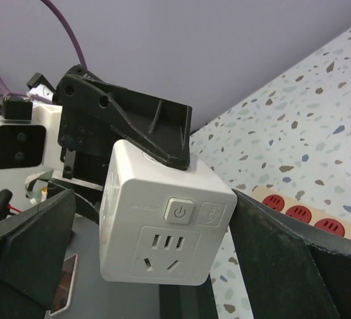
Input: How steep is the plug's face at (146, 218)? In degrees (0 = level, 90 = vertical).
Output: 76°
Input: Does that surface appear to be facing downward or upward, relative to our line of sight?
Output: downward
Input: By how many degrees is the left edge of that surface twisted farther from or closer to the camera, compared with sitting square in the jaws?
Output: 7° closer to the camera
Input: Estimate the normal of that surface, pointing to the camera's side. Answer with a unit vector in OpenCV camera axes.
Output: (0.20, 0.26, -0.94)
